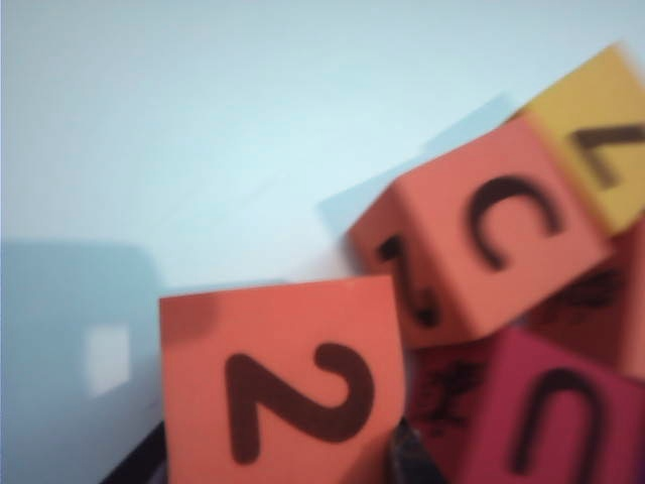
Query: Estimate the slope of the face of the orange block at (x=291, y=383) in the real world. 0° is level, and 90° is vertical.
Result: 3°
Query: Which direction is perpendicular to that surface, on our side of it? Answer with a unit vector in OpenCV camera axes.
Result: x=0.19, y=-0.19, z=-0.96
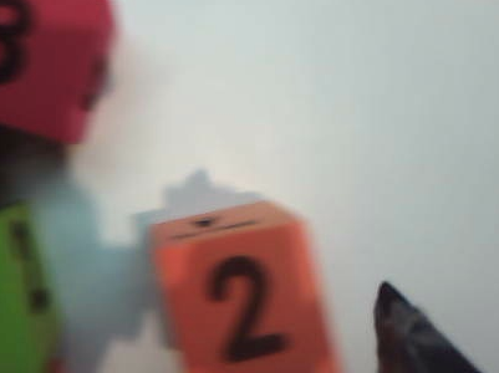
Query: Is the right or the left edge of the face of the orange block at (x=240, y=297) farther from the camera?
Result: the right edge
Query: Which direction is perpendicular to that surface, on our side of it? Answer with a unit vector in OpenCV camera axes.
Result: x=0.15, y=0.06, z=-0.99
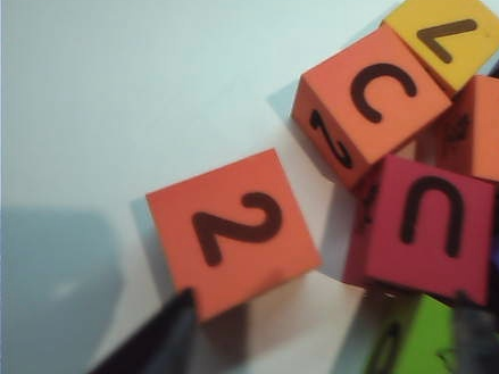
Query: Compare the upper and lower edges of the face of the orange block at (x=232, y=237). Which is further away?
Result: the upper edge
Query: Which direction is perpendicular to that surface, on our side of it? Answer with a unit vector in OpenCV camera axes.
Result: x=0.01, y=-0.23, z=-0.97
